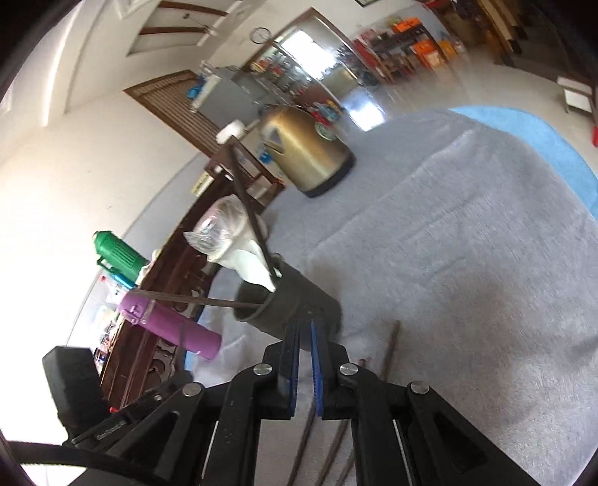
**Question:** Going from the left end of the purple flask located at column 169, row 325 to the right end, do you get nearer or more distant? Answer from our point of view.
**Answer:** More distant.

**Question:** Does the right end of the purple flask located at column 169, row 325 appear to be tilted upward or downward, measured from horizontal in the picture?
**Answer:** Down.

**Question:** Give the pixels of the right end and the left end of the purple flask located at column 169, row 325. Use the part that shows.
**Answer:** column 219, row 349 and column 121, row 298

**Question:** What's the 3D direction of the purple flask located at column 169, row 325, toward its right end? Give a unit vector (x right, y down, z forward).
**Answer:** (0.68, 0.56, 0.47)

